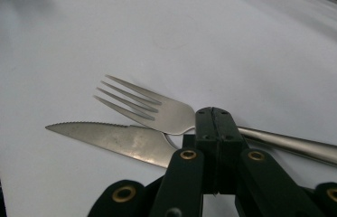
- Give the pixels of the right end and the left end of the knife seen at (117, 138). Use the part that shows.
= (175, 152) and (47, 122)
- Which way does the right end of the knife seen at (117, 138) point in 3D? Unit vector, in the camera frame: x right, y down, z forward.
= (0.90, 0.14, -0.42)
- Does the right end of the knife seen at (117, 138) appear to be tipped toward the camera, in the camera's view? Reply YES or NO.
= YES
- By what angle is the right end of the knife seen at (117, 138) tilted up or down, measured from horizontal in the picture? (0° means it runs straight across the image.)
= Down by 13 degrees.
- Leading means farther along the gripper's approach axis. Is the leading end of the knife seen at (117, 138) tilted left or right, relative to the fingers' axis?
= Left.
